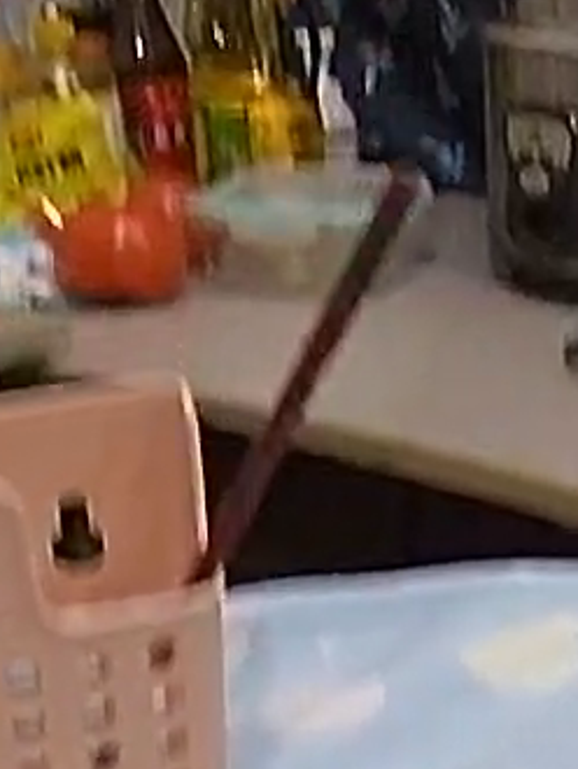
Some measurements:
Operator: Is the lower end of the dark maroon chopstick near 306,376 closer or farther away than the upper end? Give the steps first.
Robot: Ends: lower 200,583; upper 409,170
Axis, upper to lower (right, down, forward): x=-0.44, y=0.87, z=0.20
Result: farther away
